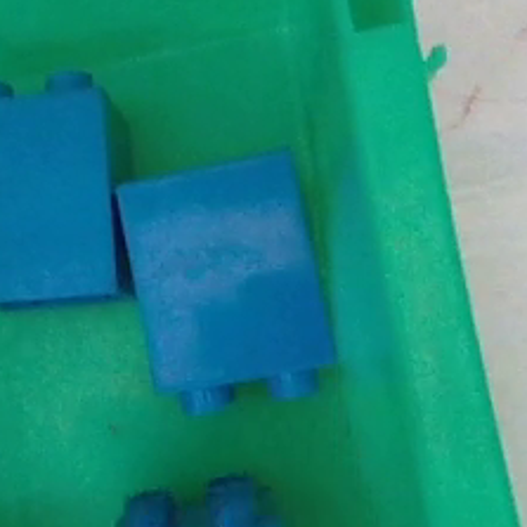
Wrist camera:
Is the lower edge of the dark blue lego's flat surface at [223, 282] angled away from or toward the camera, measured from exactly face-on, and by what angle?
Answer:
Toward by 3°
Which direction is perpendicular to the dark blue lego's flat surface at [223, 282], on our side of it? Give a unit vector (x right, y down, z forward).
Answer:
(0.01, -0.08, -1.00)
